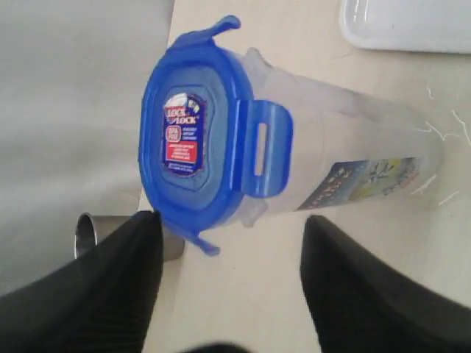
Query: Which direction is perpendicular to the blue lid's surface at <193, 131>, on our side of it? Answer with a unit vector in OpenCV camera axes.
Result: [-0.78, 0.05, -0.62]
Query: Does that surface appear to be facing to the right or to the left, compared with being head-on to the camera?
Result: Left
